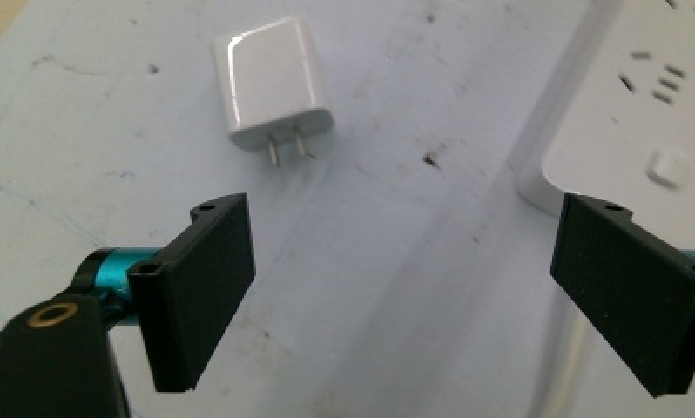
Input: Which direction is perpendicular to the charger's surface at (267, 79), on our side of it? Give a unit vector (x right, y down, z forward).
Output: x=-0.12, y=-0.16, z=-0.98
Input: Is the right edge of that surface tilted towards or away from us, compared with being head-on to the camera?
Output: Towards.
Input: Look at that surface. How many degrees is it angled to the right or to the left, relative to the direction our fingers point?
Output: Left by 4 degrees.
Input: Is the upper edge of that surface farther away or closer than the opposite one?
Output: Farther away.
